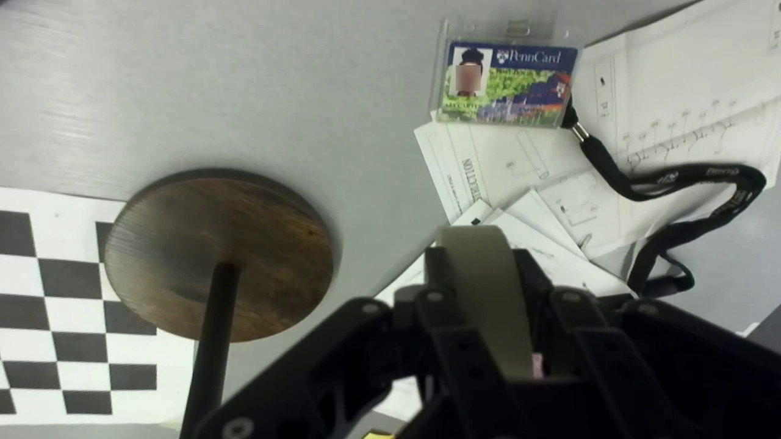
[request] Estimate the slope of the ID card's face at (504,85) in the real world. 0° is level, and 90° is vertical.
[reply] 8 degrees
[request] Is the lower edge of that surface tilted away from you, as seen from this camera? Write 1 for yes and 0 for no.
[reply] 1
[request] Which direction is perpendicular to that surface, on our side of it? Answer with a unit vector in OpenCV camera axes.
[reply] [0.03, 0.55, -0.84]
